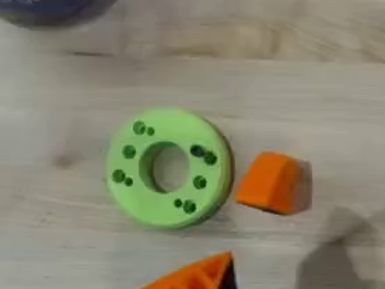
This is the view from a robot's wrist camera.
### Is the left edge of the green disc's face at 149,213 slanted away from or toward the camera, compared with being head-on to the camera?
away

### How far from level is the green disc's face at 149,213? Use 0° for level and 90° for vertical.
0 degrees

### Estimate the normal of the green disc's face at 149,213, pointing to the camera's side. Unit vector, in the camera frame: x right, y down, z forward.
(-0.33, -0.18, -0.92)

